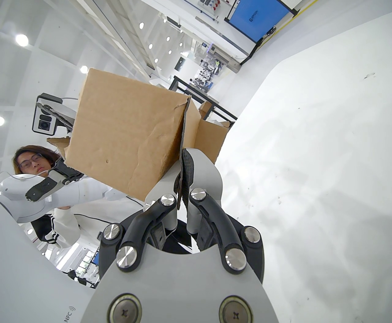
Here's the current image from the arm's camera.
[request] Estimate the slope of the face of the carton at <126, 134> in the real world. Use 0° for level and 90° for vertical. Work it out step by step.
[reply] Normal (right, down, forward): x=-0.12, y=0.09, z=-0.99
Up: x=-0.85, y=-0.48, z=-0.22
Result: 73°
